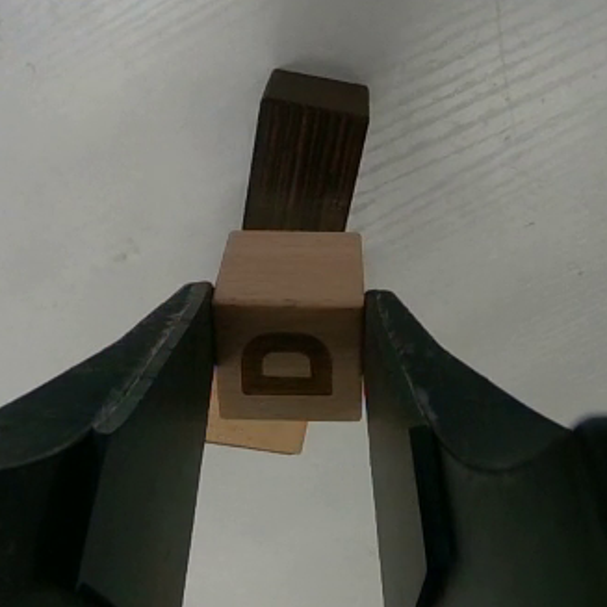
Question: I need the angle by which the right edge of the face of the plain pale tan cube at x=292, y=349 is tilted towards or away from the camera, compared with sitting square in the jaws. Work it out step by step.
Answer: Normal (right, down, forward): [-0.05, 0.53, -0.85]
Line between the fingertips: [1.00, 0.01, -0.02]
Result: 2° towards the camera

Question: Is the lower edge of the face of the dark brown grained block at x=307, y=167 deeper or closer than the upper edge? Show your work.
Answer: Normal (right, down, forward): [-0.05, 0.54, -0.84]
Result: deeper

